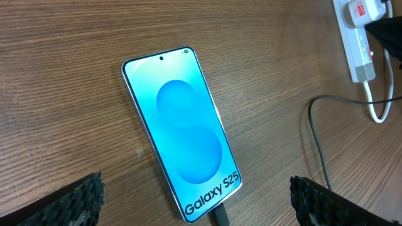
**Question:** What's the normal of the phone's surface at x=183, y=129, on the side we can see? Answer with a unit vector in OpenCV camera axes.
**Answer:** x=0.50, y=-0.10, z=-0.86

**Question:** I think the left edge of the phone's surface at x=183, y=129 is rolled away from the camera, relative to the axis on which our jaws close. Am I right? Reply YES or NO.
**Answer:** NO

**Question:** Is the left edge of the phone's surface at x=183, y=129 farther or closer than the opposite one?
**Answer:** closer

